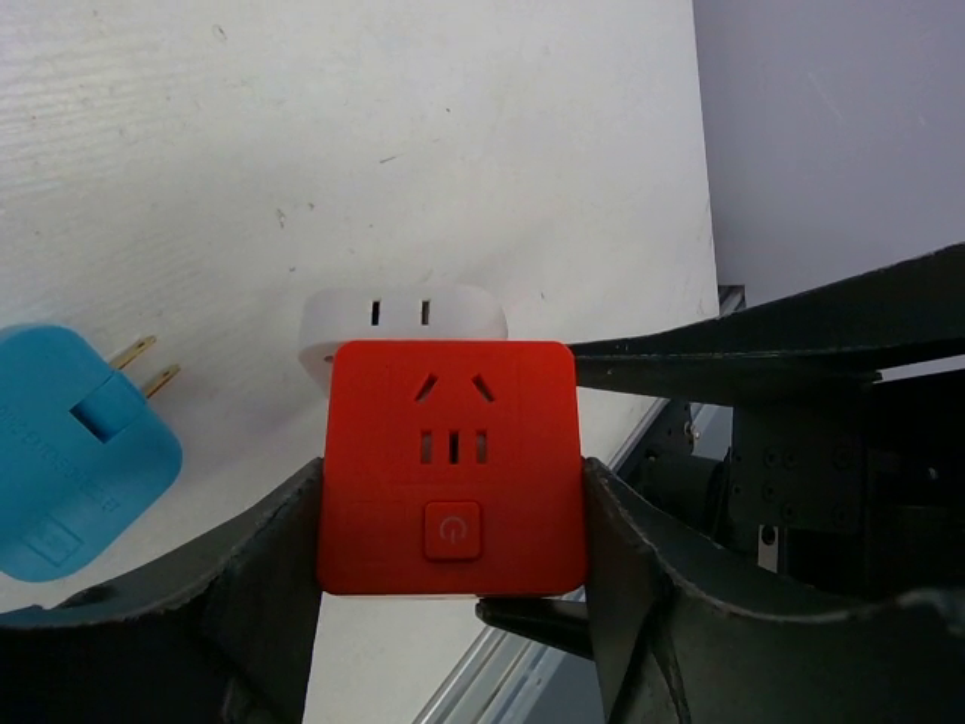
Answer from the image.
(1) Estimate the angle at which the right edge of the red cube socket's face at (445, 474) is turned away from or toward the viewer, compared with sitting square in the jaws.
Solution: 2° away from the viewer
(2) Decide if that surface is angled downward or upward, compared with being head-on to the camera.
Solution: Upward
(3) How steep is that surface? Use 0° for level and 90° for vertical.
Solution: 54°
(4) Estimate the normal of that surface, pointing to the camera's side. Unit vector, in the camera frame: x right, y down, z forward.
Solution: [0.04, -0.38, -0.92]
